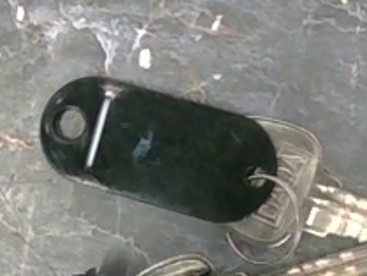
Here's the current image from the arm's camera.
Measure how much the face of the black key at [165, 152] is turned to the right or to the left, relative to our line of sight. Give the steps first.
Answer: Normal (right, down, forward): x=-0.08, y=-0.01, z=-1.00
Result: 6 degrees left
